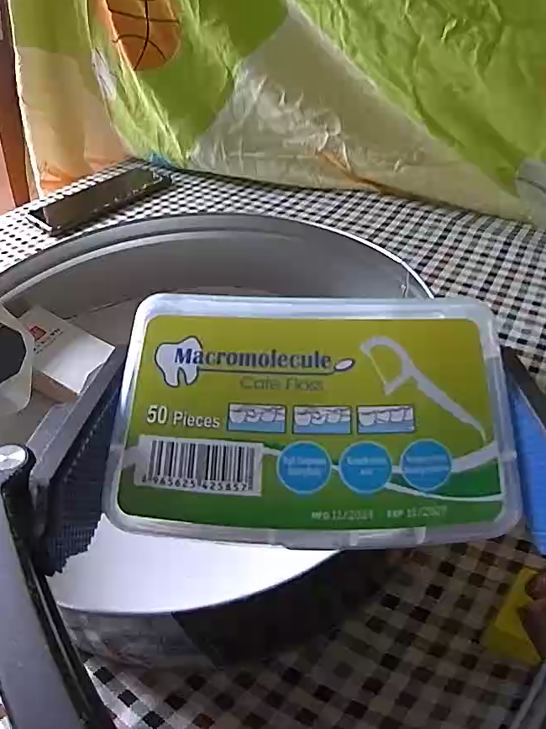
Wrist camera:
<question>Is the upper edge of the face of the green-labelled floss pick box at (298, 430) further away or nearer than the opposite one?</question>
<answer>Further away</answer>
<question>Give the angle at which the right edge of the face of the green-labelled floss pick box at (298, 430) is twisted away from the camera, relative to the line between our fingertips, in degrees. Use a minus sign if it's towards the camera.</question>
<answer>0</answer>
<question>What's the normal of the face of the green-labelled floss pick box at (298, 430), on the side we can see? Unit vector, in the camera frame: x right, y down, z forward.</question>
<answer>[-0.05, -0.38, -0.93]</answer>
